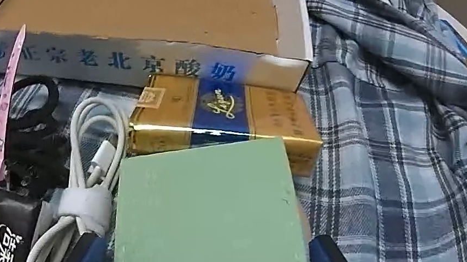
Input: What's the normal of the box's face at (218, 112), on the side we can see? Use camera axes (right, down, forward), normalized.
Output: [0.12, -0.83, -0.55]
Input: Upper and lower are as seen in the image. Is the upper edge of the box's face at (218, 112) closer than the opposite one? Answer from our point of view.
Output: No.
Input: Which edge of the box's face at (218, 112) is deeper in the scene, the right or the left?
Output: Right.
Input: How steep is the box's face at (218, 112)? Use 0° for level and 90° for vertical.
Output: 23°.
